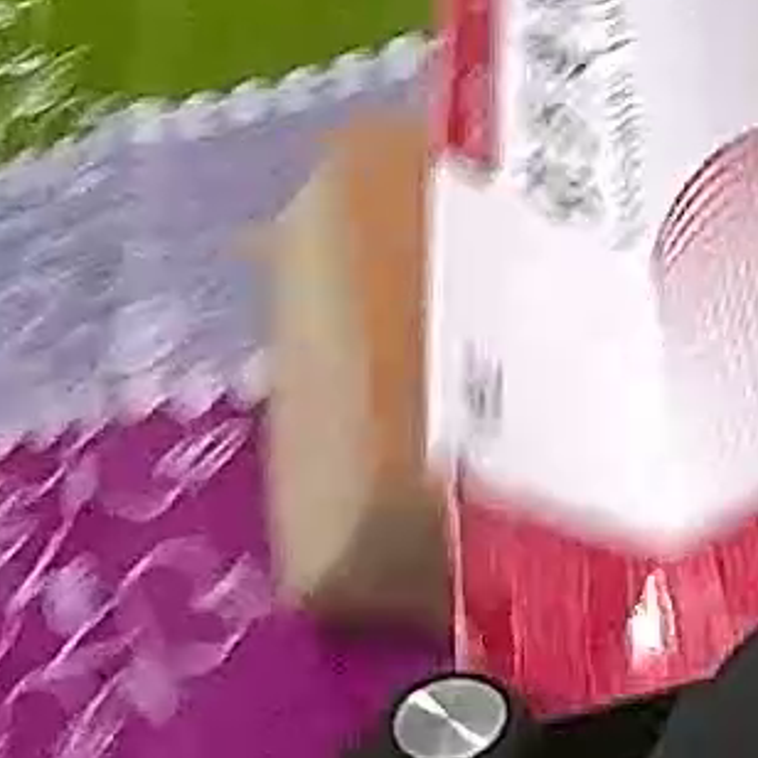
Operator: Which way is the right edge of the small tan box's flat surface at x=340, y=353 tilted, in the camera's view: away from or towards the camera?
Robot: towards
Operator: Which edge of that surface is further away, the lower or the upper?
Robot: upper
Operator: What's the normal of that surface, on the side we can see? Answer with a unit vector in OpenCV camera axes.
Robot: [-0.59, -0.38, -0.71]
